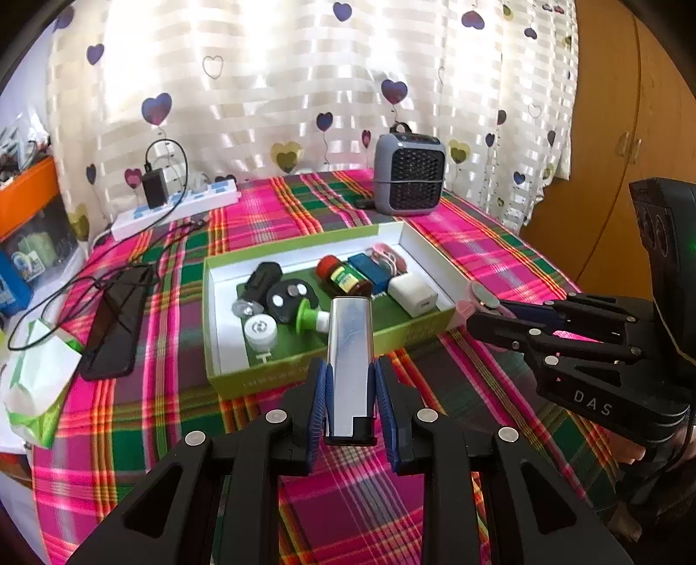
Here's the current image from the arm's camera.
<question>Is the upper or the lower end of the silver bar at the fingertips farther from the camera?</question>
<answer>upper</answer>
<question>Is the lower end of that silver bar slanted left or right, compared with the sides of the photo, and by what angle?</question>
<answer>left by 1°</answer>
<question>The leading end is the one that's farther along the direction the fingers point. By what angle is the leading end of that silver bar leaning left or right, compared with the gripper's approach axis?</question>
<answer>right by 2°</answer>
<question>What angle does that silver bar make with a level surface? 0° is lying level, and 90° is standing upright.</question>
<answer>8°</answer>
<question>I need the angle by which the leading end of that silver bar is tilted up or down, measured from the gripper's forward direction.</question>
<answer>up by 36°</answer>
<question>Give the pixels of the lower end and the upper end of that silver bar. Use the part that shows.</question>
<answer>(351, 445) and (353, 297)</answer>
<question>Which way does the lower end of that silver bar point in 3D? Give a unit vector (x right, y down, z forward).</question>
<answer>x=-0.02, y=0.75, z=-0.66</answer>
